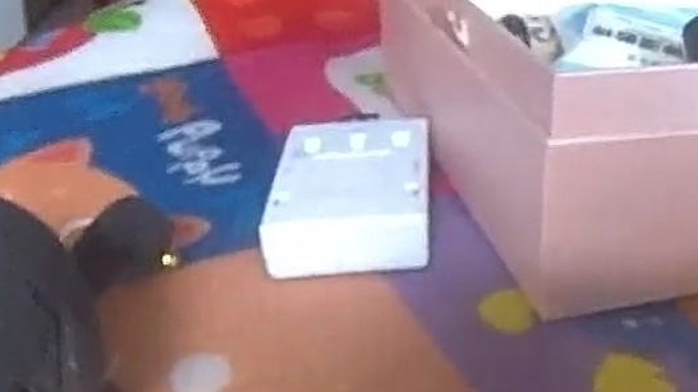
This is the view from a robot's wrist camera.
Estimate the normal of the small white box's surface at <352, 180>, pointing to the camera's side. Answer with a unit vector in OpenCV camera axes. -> [-0.10, -0.89, -0.45]
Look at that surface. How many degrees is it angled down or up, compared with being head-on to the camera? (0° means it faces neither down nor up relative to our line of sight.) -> up by 64 degrees
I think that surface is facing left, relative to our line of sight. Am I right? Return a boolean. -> true
